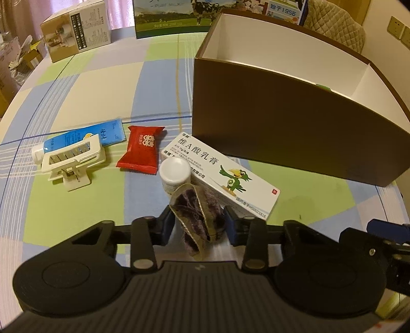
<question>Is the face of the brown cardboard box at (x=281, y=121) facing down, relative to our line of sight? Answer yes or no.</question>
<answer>Yes</answer>
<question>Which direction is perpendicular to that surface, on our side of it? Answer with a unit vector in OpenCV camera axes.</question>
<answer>[-0.17, 0.84, -0.51]</answer>
